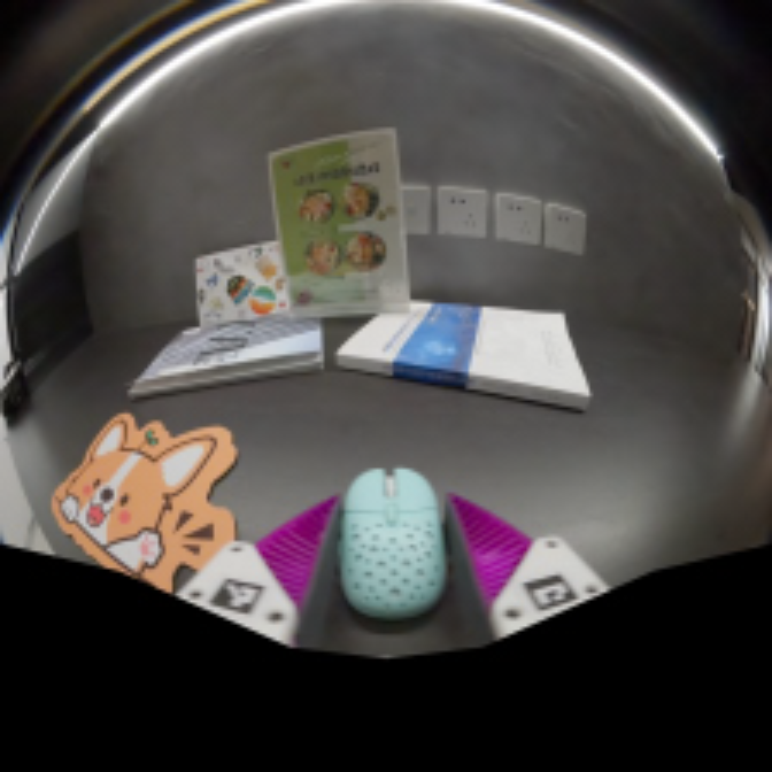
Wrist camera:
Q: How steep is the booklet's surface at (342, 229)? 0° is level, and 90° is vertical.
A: 89°
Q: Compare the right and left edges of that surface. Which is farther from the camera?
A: the left edge
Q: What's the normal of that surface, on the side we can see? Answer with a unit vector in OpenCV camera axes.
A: x=-0.13, y=0.52, z=-0.84
